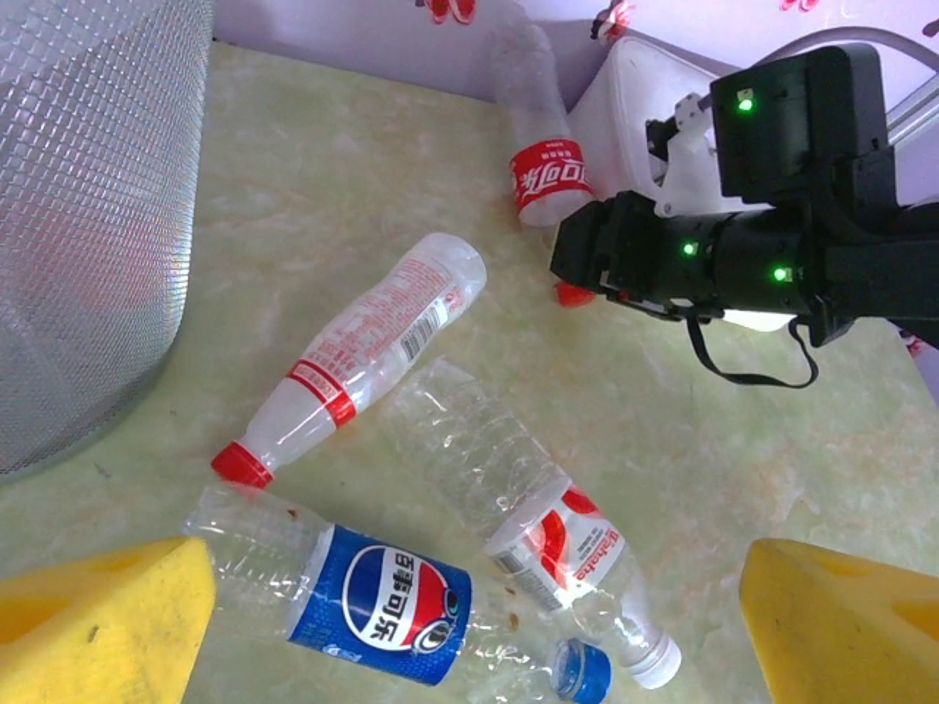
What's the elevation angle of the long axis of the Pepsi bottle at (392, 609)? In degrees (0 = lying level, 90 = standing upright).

2 degrees

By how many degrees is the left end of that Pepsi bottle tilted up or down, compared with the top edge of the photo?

up by 22 degrees

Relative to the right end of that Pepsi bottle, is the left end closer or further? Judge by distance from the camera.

closer

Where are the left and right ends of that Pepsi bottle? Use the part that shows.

(183, 526) and (608, 693)

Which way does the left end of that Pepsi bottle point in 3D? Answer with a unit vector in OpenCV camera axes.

(-0.87, -0.45, -0.21)

